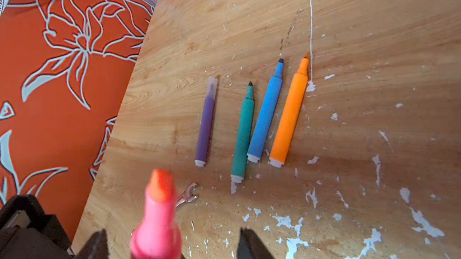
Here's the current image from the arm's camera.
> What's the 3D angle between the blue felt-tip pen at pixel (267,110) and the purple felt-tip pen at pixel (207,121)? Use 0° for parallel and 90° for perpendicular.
17 degrees
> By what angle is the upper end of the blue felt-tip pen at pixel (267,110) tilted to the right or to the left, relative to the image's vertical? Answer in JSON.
{"direction": "right", "degrees": 17}
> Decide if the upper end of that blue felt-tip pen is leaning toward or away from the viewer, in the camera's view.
away
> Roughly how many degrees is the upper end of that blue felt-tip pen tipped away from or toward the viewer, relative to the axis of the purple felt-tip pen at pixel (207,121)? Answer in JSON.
{"direction": "toward", "degrees": 11}
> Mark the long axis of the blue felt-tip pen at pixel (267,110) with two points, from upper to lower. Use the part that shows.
(282,59) and (252,162)
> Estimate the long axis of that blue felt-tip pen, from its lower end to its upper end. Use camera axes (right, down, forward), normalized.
x=0.33, y=-0.93, z=0.15
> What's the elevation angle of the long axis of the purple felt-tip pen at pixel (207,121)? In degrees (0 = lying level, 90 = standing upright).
1 degree
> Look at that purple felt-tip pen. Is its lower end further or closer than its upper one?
closer
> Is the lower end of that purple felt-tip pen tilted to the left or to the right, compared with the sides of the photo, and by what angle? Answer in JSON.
{"direction": "left", "degrees": 8}
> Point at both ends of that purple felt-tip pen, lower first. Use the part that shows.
(200,166) and (213,76)
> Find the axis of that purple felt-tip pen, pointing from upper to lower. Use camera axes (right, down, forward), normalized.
x=-0.12, y=0.93, z=-0.36
